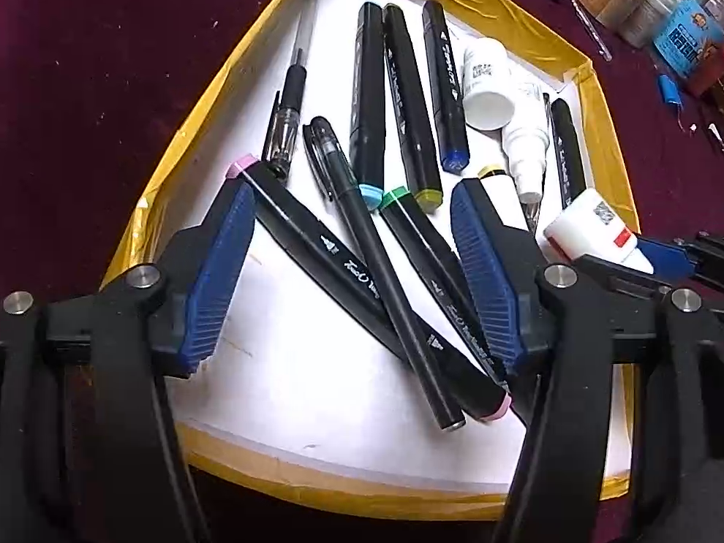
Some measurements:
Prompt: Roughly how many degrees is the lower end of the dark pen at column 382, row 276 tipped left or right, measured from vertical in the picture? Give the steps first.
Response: Ends: lower column 457, row 428; upper column 311, row 119
Result: 25° right

